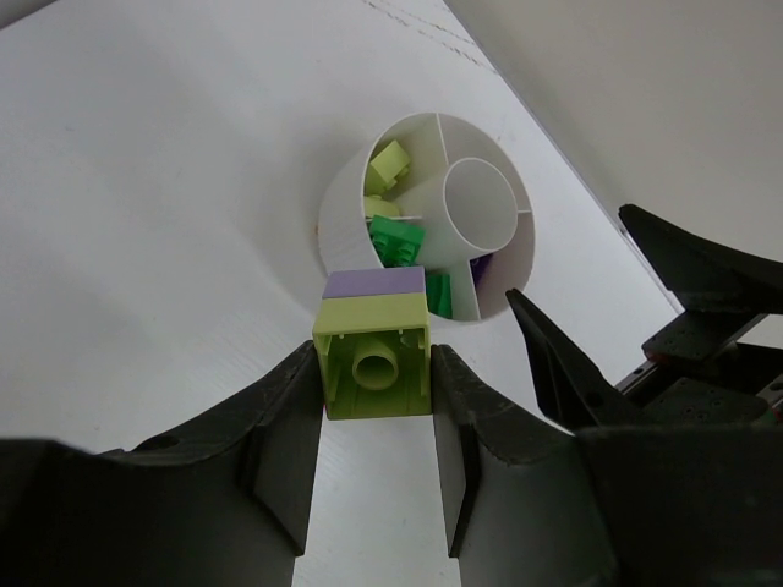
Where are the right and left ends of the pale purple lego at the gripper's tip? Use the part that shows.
(x=424, y=279) and (x=321, y=286)
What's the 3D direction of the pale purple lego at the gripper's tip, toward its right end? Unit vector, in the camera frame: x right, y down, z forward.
[0.99, -0.06, -0.12]
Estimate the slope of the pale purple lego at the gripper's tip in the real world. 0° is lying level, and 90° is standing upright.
38 degrees
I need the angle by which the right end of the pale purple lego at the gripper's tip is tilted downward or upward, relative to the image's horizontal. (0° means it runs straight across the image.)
4 degrees upward
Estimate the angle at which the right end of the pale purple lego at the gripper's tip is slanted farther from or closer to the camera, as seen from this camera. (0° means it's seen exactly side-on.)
9 degrees closer to the camera
